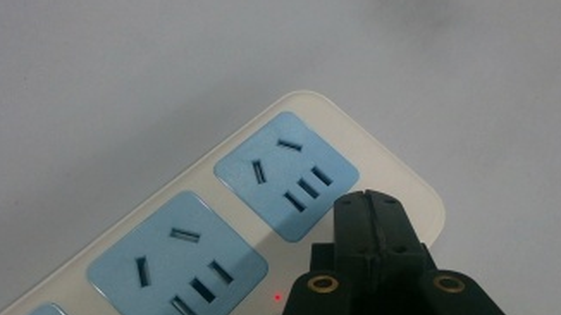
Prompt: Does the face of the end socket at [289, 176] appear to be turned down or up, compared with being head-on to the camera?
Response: up

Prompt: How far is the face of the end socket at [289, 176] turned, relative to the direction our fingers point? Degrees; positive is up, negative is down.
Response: 42

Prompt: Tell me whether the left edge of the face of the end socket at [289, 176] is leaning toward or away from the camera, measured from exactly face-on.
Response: toward

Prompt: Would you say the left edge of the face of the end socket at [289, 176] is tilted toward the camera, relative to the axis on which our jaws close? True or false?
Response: true

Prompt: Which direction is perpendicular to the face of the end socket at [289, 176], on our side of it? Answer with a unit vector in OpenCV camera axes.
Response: (0.11, -0.49, -0.87)

